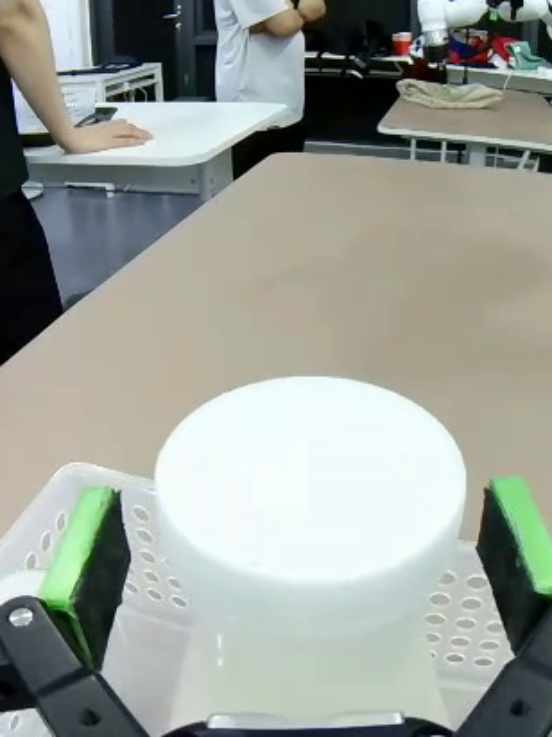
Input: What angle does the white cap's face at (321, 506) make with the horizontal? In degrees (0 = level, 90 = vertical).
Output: 0 degrees.
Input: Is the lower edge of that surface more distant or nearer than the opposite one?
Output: Nearer.
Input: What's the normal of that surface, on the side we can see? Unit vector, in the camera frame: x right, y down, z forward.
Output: x=-0.01, y=-0.85, z=-0.53
